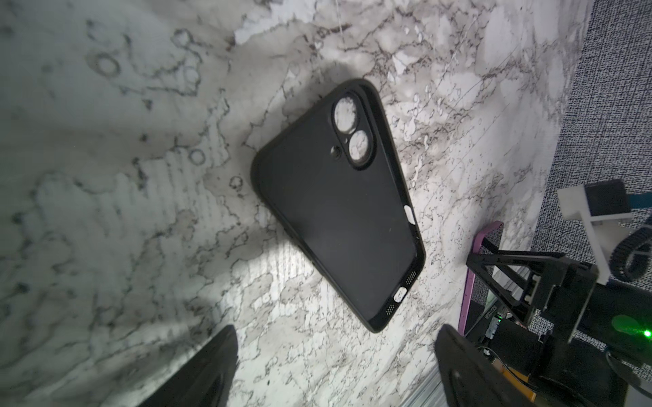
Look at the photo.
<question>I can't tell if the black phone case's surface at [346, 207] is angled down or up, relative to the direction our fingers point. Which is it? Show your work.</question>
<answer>Normal (right, down, forward): (0.59, 0.20, -0.78)
Fingers: (0.02, -0.43, 0.90)
Result: Up.</answer>
